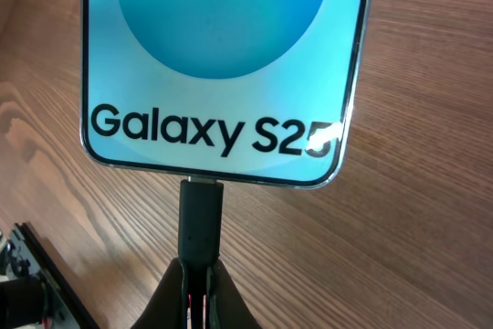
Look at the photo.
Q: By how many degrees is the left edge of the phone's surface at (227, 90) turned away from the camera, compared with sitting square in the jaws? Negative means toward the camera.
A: 7
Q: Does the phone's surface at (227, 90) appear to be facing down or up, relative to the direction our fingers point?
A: Up
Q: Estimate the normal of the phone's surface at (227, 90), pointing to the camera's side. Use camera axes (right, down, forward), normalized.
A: (0.03, 0.17, -0.98)
